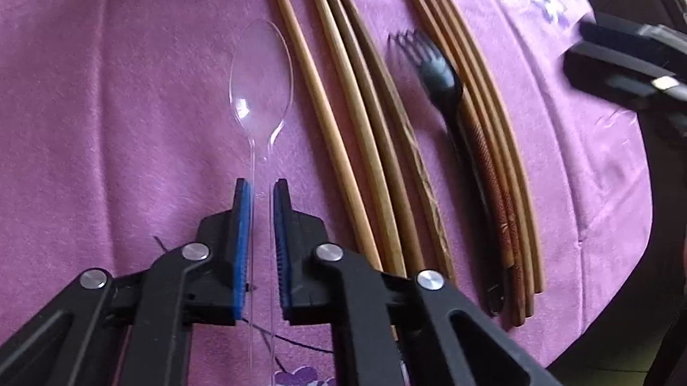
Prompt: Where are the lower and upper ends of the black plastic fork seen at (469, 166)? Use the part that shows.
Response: (498, 314) and (414, 25)

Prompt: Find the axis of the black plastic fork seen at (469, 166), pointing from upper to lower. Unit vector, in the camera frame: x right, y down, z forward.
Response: (0.30, 0.95, 0.05)

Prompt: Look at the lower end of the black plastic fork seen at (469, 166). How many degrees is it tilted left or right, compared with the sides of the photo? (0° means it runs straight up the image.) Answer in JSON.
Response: {"direction": "right", "degrees": 16}

